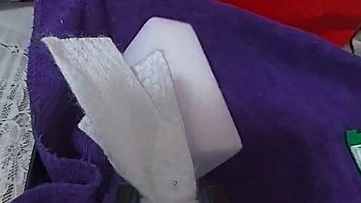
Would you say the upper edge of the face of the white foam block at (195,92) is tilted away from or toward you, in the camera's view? Away
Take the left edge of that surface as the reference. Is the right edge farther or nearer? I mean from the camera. Farther
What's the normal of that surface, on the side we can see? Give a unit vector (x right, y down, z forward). (0.38, -0.48, -0.79)
